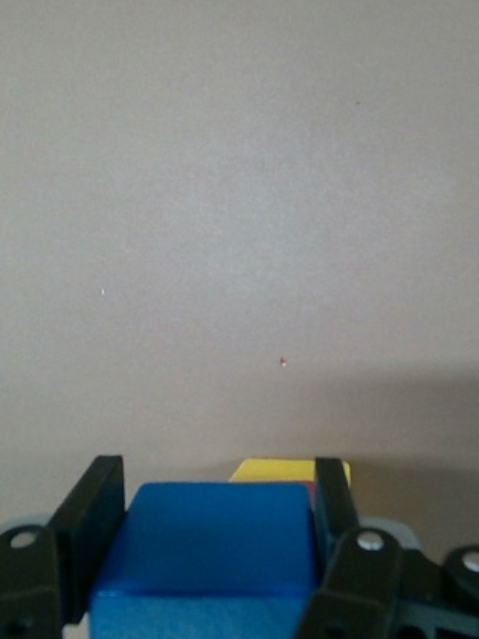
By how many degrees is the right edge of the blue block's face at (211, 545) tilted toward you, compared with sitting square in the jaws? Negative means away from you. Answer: -1
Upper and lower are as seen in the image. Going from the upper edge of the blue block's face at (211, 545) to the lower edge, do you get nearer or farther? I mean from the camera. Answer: nearer
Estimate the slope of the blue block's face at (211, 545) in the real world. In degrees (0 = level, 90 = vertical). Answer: 82°
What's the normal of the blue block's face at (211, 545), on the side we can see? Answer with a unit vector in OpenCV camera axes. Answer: [0.00, -0.98, -0.20]
